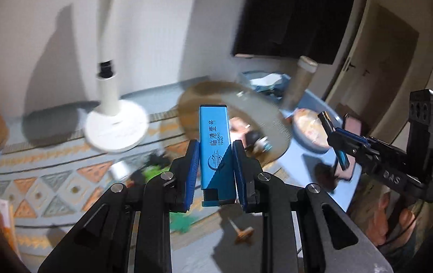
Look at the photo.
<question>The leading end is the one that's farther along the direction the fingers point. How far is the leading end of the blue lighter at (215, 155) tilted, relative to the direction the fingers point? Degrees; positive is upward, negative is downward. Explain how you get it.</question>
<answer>Ends: upper (211, 104); lower (220, 205)
Axis, lower to upper (right, down, forward): (-0.08, -0.92, 0.39)
Fingers: (-0.02, -0.46, 0.89)
Result: 40</answer>
